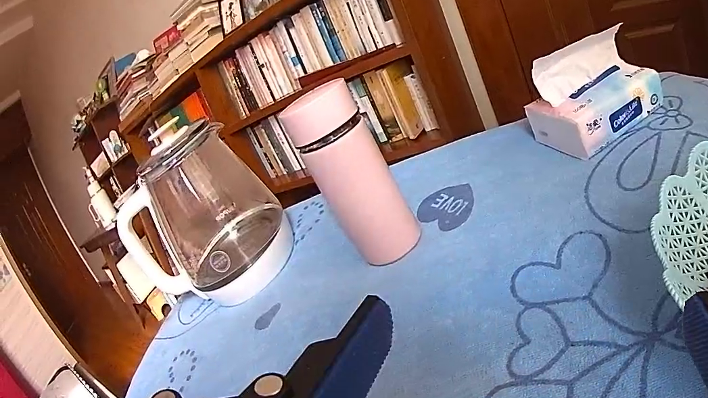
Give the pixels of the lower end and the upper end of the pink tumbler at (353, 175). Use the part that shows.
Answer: (401, 257) and (311, 90)
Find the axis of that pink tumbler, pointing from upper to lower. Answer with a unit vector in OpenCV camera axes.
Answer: (0.47, 0.80, 0.37)
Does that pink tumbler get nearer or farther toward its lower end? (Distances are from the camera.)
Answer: farther
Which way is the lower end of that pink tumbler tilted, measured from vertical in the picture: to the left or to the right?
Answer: right
